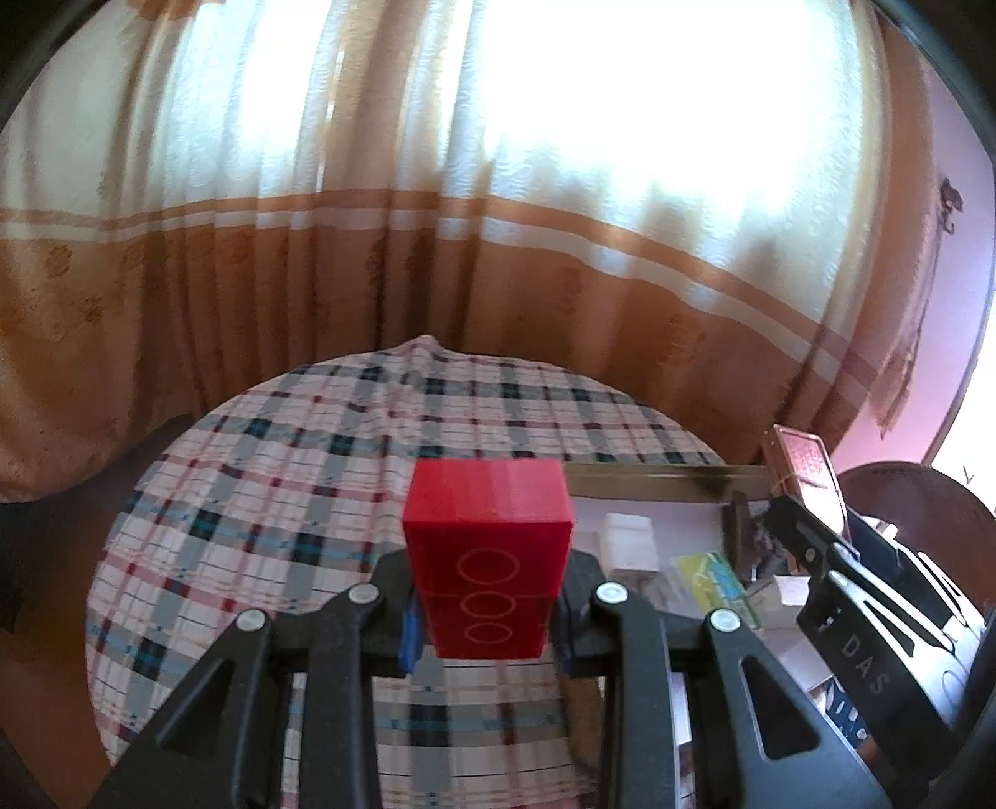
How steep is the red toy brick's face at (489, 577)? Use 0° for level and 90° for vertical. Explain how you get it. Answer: Normal (right, down, forward): (0.01, 0.45, -0.89)
Up: (0.18, -0.82, -0.54)
Result: 84 deg
